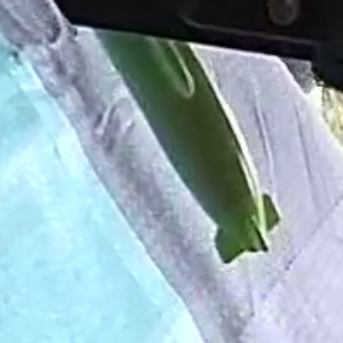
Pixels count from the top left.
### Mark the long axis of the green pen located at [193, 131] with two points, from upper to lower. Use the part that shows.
[118, 13] and [261, 252]

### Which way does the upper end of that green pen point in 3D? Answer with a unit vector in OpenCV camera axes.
x=-0.50, y=-0.73, z=-0.47

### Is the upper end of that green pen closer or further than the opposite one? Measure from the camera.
Closer

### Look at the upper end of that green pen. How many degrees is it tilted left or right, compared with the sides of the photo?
Left by 31°

